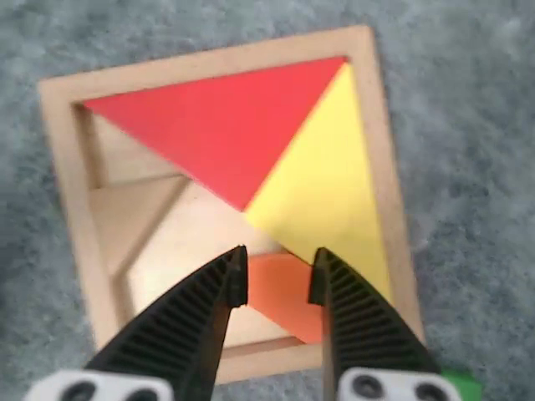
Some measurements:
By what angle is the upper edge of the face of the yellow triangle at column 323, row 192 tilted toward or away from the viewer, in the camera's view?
toward by 2 deg
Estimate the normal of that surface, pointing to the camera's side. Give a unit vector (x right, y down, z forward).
x=0.00, y=0.05, z=-1.00
